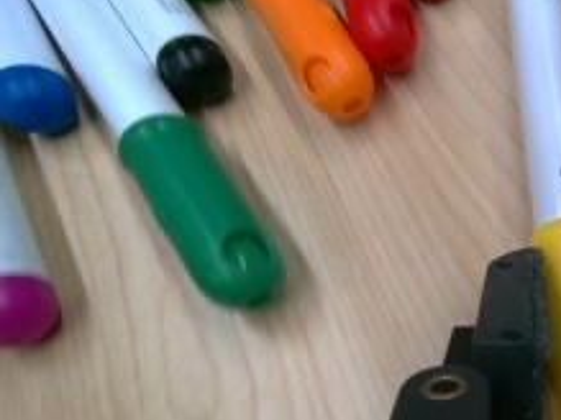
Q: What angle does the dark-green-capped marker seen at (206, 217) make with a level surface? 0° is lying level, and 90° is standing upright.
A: 3 degrees
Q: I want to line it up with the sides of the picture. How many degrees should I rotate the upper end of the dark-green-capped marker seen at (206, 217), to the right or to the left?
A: Turn it 33 degrees right
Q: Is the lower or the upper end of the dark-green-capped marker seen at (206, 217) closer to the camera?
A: Lower
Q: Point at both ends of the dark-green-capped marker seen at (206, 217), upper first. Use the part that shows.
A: (142, 120) and (263, 304)
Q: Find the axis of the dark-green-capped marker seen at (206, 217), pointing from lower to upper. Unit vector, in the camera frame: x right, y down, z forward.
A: (-0.45, -0.69, 0.56)
